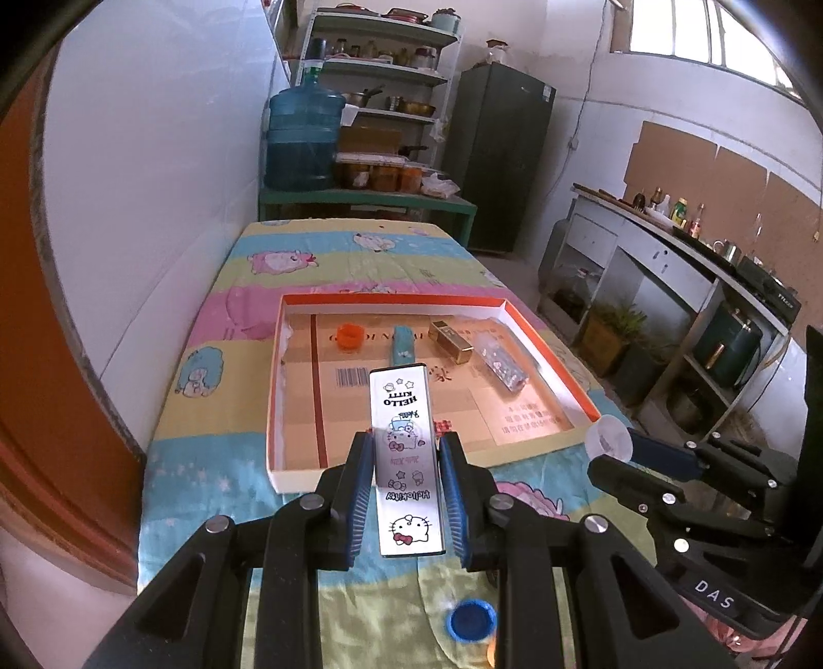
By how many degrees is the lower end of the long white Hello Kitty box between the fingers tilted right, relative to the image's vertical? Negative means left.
4
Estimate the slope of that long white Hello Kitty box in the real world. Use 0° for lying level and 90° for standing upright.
21°
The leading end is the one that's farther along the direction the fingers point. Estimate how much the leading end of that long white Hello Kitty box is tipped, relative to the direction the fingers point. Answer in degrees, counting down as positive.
-47
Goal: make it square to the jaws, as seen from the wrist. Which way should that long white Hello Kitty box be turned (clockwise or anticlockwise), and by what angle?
Turn it clockwise by 5°
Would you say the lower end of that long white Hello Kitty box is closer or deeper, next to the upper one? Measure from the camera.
Closer
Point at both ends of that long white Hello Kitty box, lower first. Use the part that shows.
(413, 557) and (400, 364)
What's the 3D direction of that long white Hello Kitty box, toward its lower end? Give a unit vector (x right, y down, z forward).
x=0.07, y=0.84, z=-0.54
